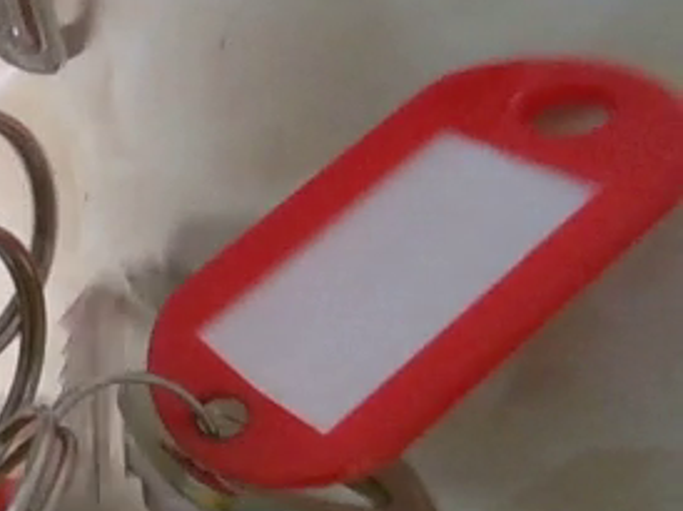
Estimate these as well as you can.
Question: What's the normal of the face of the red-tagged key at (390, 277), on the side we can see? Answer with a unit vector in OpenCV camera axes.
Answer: [-0.24, -0.34, -0.91]

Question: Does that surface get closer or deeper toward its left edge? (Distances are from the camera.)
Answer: deeper

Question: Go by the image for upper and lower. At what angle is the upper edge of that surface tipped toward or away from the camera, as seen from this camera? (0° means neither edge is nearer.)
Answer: away by 19°

